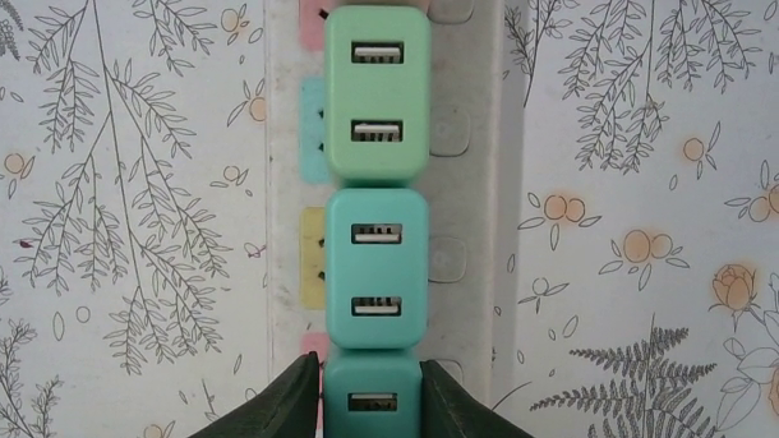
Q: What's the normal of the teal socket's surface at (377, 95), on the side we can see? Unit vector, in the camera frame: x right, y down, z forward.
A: [0.04, -0.04, -1.00]
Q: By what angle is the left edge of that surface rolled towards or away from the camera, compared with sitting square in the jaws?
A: towards the camera by 1°
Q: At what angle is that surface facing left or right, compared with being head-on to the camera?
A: right by 1°
